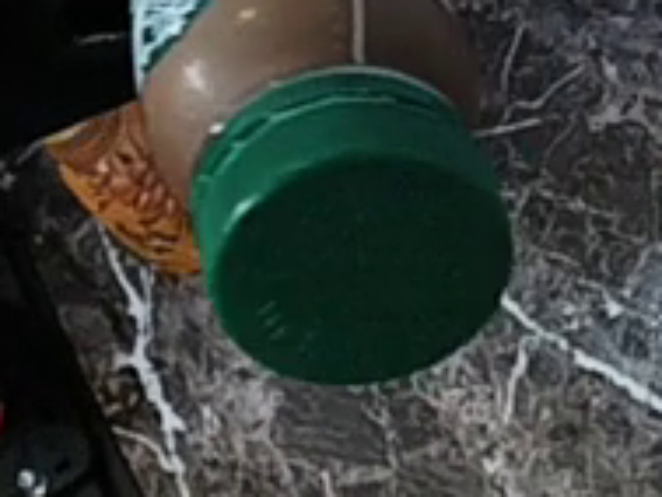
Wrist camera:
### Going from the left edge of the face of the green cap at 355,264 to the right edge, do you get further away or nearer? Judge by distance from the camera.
further away

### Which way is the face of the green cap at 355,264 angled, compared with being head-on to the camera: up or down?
down

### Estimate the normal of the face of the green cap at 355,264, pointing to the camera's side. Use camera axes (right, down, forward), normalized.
x=0.13, y=0.58, z=-0.80

